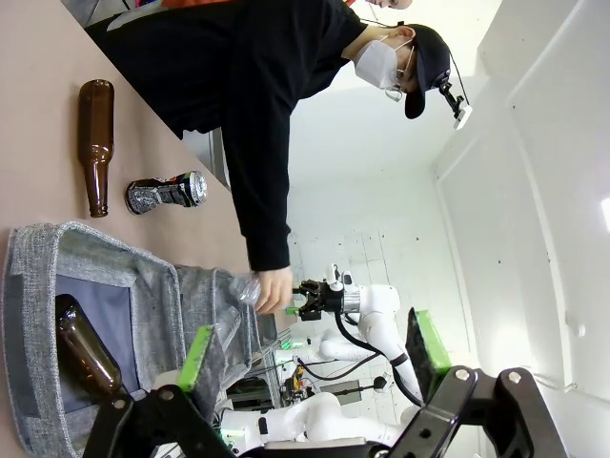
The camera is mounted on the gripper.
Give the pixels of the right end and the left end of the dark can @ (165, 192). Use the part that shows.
(206, 187) and (125, 198)

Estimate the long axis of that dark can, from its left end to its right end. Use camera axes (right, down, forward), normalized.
(1.00, -0.08, -0.05)

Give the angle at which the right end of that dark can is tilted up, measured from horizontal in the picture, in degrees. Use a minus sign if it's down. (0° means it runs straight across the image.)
8

